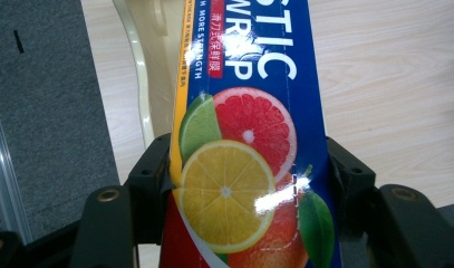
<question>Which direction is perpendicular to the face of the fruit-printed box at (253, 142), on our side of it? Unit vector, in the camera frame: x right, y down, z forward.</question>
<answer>x=0.06, y=-0.30, z=-0.95</answer>
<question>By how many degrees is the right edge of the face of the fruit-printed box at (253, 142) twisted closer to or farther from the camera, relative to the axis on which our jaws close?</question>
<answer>farther from the camera by 2°</answer>
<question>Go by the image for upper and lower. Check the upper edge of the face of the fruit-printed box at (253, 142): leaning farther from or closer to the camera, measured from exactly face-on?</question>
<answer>farther from the camera</answer>
